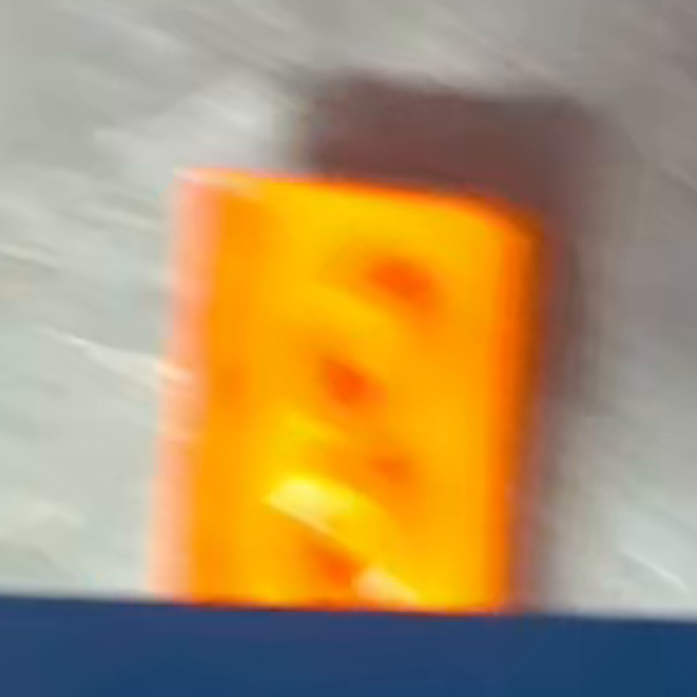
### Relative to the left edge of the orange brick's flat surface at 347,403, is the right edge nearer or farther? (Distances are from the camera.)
nearer

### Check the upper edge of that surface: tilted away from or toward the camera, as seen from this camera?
toward

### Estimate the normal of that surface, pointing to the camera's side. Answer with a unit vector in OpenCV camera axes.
x=-0.41, y=0.17, z=-0.89

